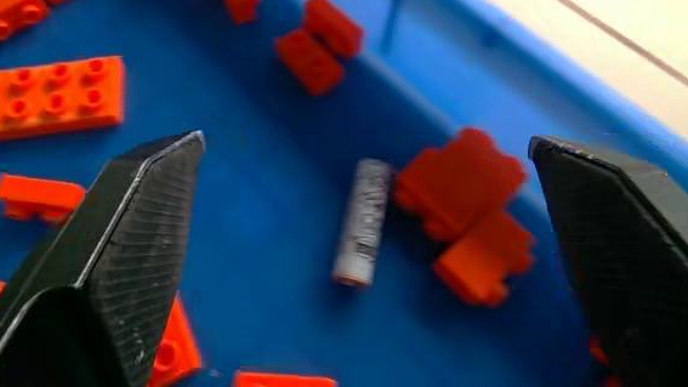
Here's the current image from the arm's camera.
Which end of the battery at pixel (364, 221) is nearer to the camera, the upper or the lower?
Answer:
The lower end
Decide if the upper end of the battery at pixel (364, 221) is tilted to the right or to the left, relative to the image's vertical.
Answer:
Right
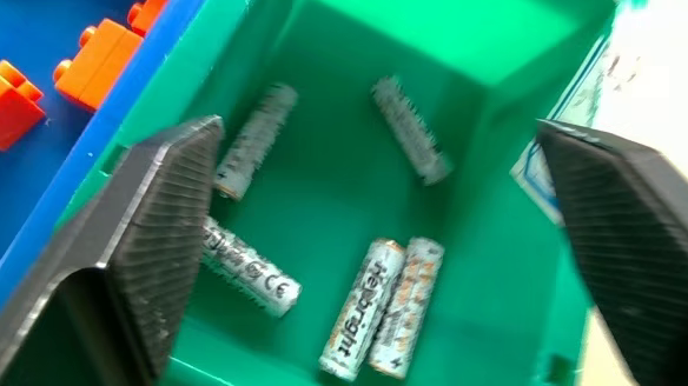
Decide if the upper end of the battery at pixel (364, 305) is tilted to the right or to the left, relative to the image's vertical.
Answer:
Right
